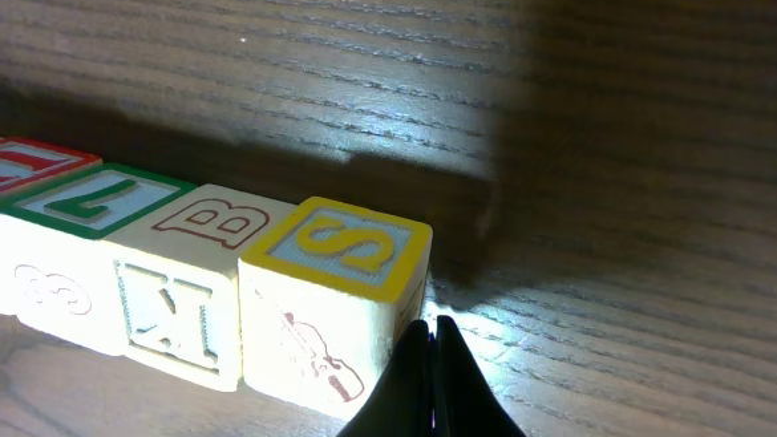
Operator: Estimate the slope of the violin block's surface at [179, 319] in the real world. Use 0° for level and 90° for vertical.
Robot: 5 degrees
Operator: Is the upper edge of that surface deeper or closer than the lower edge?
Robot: closer
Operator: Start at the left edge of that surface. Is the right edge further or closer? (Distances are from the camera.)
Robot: closer
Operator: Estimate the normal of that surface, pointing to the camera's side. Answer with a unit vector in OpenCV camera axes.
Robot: (-0.28, 0.35, -0.89)
